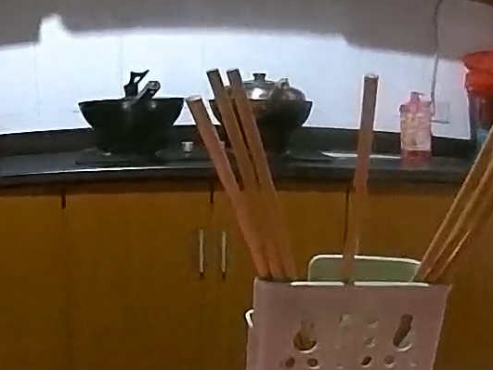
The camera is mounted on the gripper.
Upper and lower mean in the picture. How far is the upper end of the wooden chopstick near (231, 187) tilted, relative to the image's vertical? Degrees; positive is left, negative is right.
22
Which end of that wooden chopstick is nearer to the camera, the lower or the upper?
Upper
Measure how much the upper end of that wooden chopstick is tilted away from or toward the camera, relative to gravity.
22 degrees toward
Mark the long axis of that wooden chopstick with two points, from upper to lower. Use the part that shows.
(192, 97) and (267, 279)
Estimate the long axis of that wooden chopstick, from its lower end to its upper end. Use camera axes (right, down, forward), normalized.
x=-0.32, y=-0.84, z=-0.43
